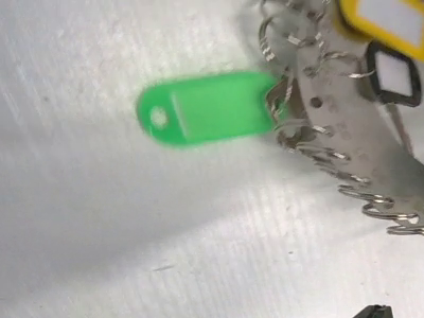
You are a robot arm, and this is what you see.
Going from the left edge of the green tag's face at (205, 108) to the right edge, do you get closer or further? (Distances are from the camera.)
Further
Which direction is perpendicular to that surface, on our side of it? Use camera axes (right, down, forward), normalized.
x=0.22, y=0.15, z=-0.96
